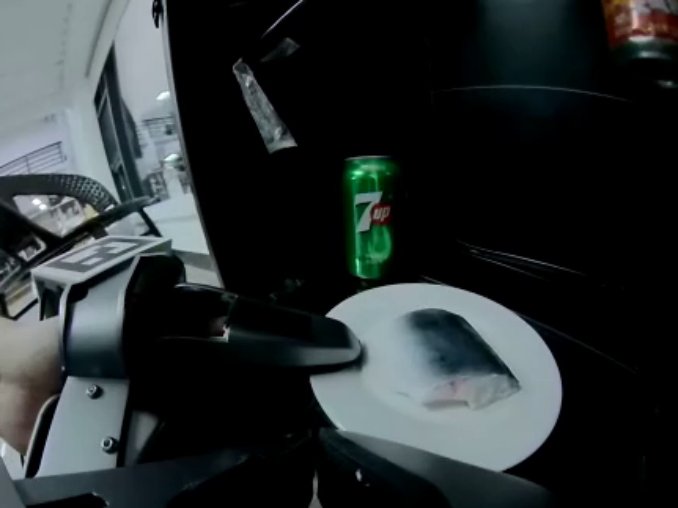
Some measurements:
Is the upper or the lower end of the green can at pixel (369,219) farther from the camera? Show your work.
Ends: lower (369,279); upper (367,156)
Axis, upper to lower (right, down, forward): x=0.07, y=0.94, z=0.33
Result: Lower.
